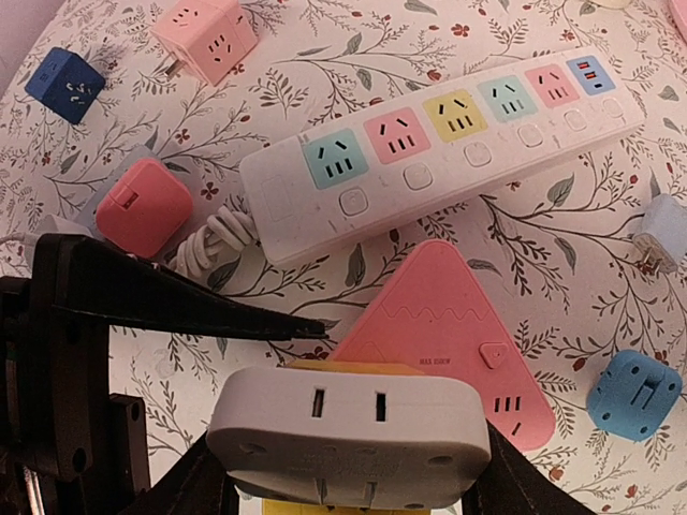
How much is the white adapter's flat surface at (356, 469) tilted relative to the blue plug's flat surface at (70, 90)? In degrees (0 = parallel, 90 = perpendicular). 68°.
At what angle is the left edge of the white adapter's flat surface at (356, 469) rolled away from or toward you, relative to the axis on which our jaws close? 4° away.
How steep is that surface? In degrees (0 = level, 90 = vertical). 43°.
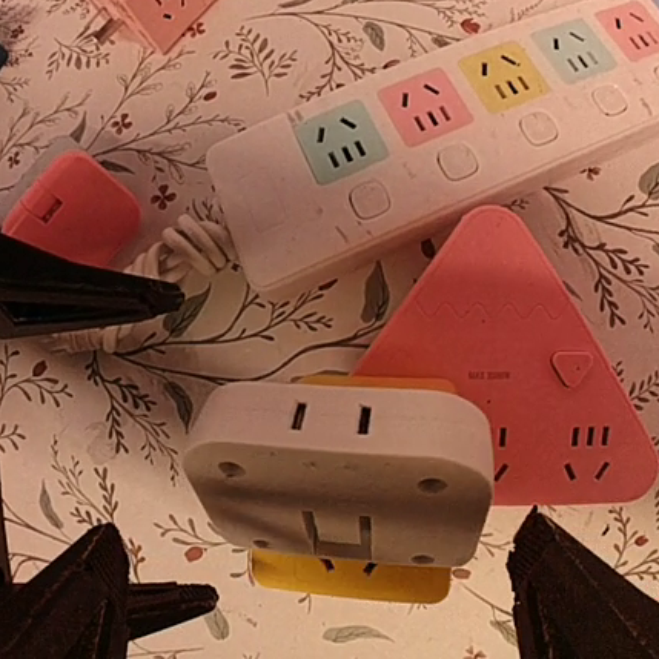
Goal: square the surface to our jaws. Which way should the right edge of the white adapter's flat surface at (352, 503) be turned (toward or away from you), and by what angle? Turn it 11° away from me.
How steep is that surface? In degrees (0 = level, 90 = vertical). 49°.
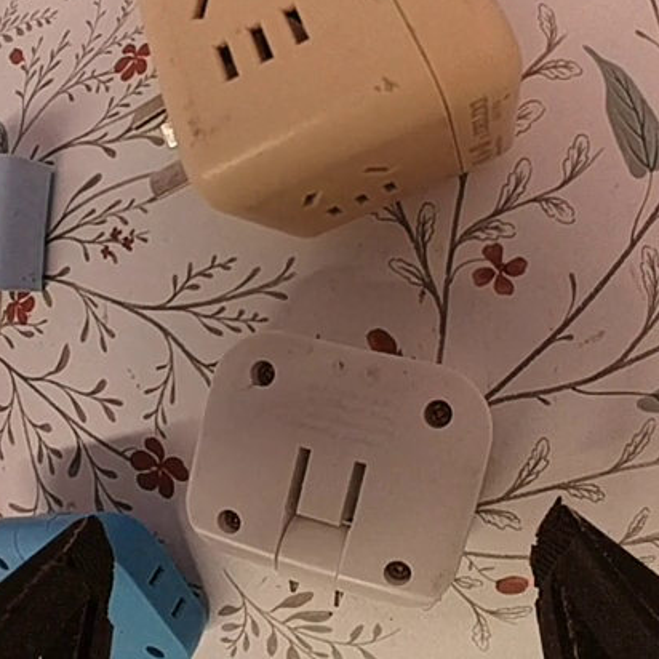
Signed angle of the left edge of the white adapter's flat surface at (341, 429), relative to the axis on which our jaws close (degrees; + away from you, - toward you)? 16
